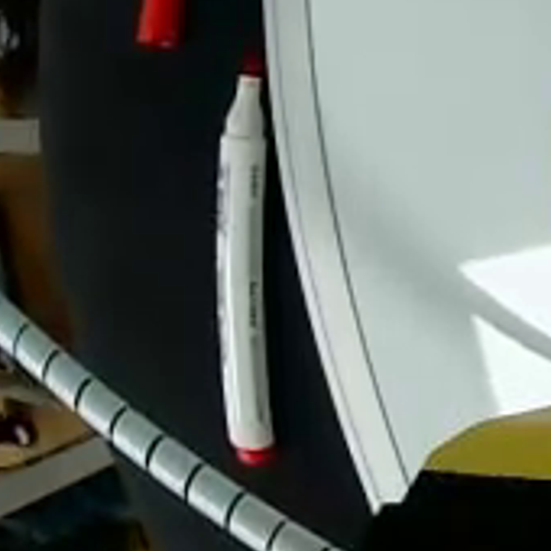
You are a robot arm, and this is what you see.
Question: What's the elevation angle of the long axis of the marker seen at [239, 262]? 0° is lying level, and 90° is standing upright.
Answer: 1 deg

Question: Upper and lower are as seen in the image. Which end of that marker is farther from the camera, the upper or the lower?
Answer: lower

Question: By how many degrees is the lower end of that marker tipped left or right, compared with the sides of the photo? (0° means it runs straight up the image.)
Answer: right by 1 deg

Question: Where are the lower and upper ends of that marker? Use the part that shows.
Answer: [255, 465] and [251, 59]

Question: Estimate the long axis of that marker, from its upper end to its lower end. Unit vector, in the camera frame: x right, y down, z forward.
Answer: [-0.03, 0.97, 0.26]

